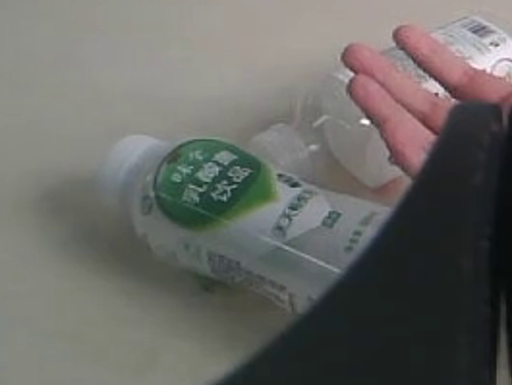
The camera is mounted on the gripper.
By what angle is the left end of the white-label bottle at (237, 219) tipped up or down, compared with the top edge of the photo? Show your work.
Ends: left (101, 168); right (368, 269)
Result: 21 degrees up
